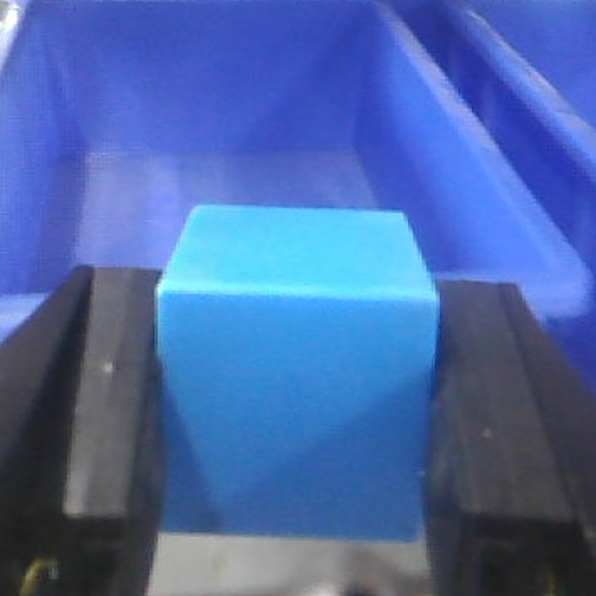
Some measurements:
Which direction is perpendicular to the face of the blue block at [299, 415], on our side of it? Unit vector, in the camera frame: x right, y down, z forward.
(0.04, 0.54, -0.84)
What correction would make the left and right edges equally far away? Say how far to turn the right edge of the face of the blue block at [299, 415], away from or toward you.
turn it toward me by 3 degrees
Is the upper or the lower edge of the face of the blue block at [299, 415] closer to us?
upper
